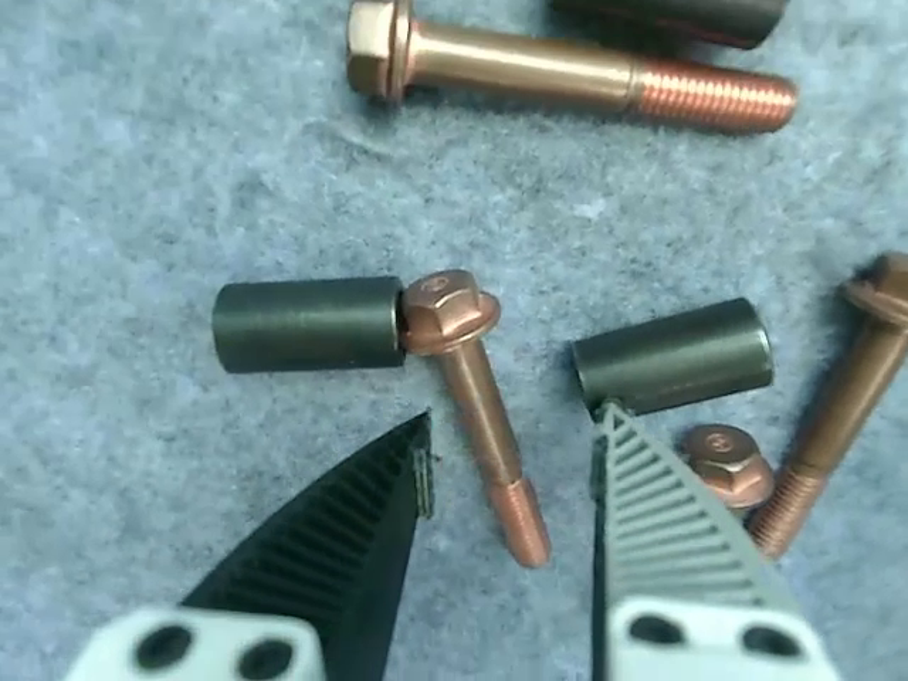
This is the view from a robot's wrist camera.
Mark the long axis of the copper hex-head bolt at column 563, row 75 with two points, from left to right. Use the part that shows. column 347, row 40 and column 793, row 112
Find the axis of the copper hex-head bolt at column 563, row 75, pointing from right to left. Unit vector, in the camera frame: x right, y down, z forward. x=-0.98, y=-0.09, z=-0.15
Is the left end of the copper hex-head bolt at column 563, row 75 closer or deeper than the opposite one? closer
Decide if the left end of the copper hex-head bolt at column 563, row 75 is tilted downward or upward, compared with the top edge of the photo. upward
